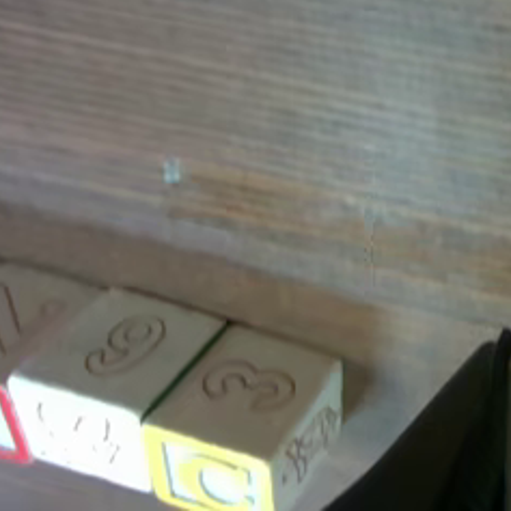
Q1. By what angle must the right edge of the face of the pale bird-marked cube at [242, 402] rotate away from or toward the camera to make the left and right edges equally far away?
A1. turn it 7° away from the camera

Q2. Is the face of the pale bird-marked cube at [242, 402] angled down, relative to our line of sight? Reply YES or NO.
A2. NO

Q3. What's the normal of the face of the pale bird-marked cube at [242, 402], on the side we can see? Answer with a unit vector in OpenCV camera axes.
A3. x=-0.07, y=-0.72, z=-0.69

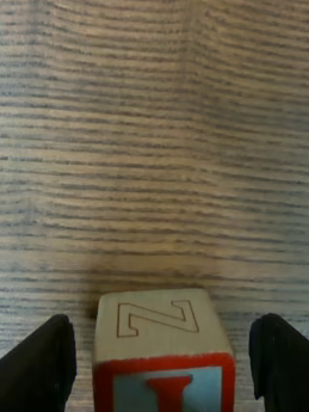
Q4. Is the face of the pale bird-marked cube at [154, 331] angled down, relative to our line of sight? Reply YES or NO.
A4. NO

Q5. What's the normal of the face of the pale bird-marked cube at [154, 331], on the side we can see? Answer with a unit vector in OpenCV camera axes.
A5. x=-0.01, y=-0.95, z=-0.31

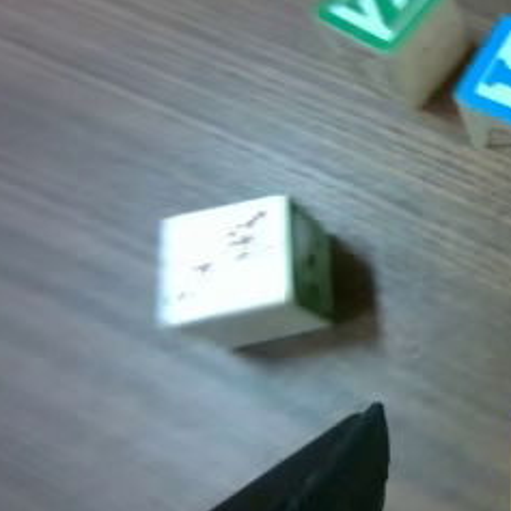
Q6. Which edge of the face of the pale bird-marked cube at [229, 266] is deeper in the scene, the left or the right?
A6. left

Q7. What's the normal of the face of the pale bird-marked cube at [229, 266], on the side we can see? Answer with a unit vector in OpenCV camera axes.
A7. x=-0.43, y=-0.29, z=-0.85

